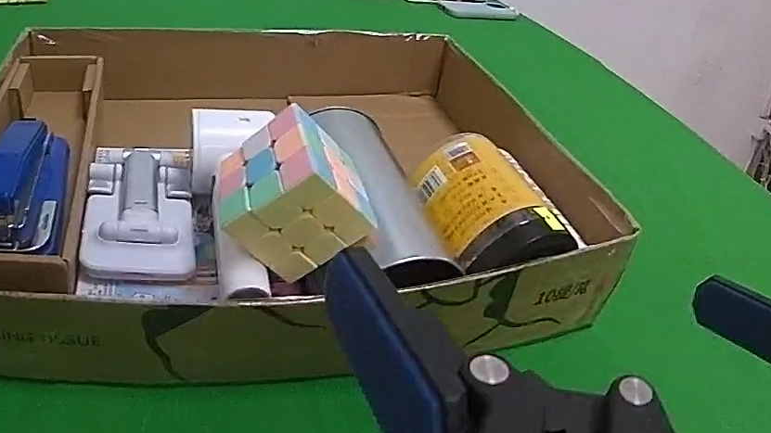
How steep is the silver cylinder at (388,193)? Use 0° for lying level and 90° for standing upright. 6°
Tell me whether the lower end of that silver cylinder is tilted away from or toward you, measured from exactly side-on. Toward me
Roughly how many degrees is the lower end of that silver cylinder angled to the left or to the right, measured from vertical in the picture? To the right by 25°
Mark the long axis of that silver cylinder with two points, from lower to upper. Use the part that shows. (431,292) and (340,96)
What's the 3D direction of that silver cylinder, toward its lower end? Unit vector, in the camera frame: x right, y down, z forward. [0.31, 0.67, -0.68]
